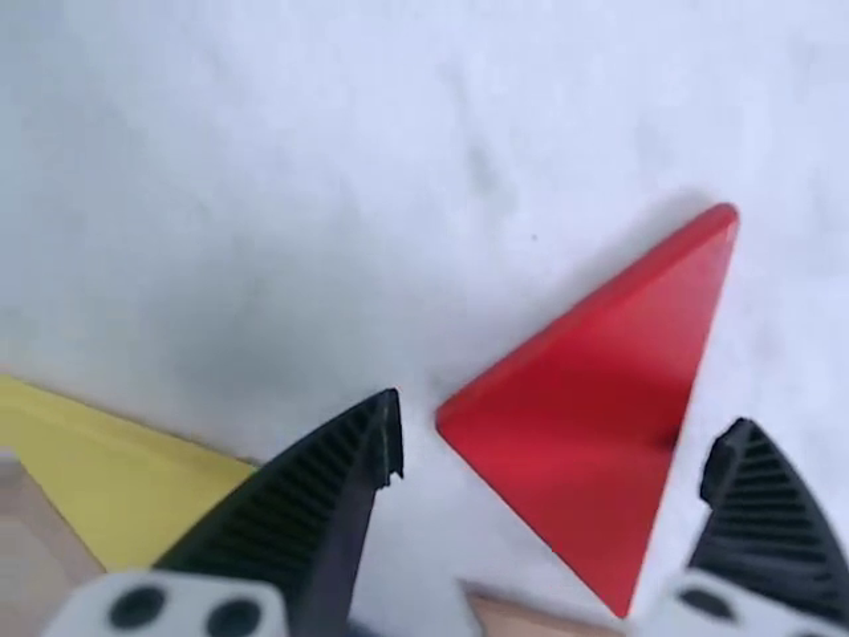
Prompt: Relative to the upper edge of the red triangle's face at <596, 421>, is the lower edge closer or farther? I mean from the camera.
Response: farther

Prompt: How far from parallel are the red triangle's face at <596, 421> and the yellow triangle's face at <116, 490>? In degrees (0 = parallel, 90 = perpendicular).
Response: 5°

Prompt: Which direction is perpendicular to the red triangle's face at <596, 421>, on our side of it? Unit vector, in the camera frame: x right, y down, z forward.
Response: [-0.04, 0.45, -0.89]

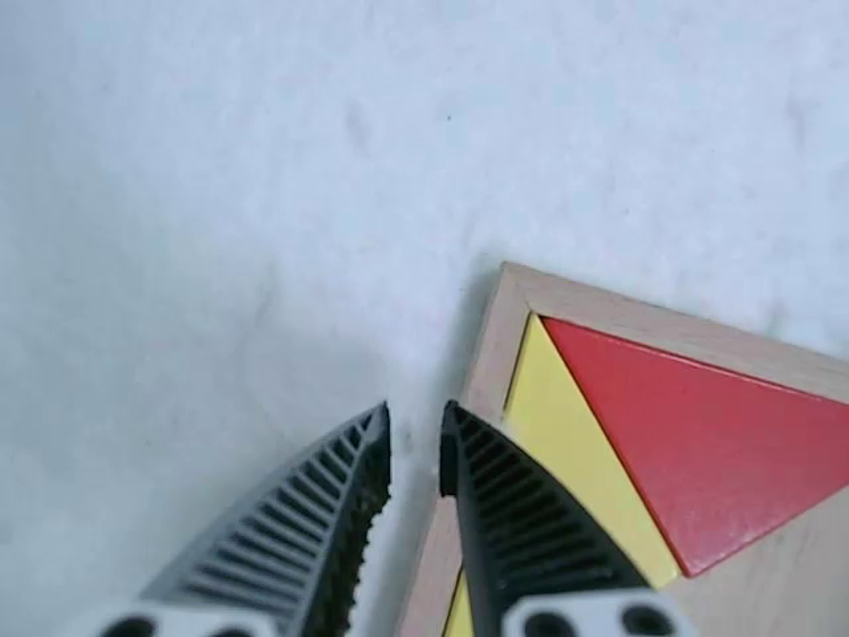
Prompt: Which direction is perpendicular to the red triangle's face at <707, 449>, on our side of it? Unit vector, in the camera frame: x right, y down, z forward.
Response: [0.04, -0.07, -1.00]

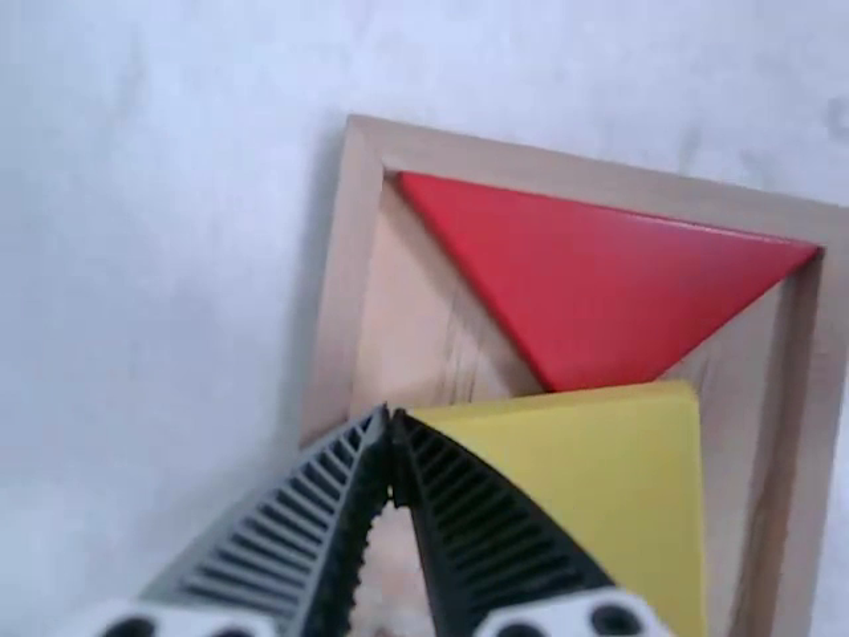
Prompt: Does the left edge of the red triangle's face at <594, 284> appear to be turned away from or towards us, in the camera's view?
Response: towards us

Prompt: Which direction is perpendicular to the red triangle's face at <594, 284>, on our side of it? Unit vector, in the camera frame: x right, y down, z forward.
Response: [0.11, 0.03, -0.99]

